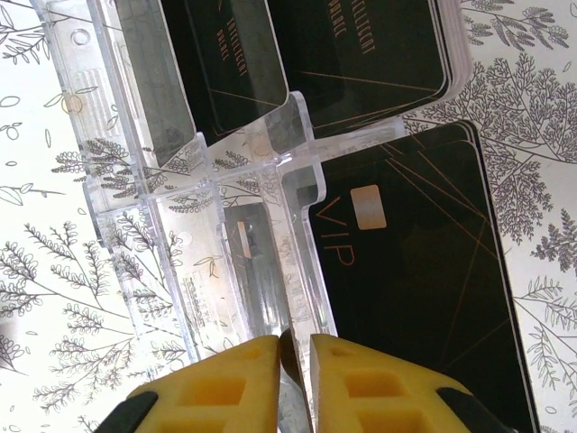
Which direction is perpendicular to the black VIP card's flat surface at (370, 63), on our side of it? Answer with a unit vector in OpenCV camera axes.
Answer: (-0.67, 0.27, -0.70)
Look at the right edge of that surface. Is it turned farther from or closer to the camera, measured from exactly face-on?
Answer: closer
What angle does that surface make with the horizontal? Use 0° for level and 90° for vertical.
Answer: 53°
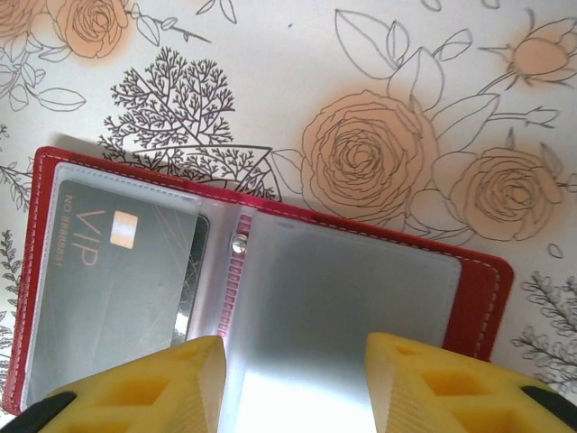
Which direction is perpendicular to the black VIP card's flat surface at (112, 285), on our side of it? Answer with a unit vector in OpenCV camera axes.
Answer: (-0.19, 0.10, -0.98)
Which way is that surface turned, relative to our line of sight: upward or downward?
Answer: down
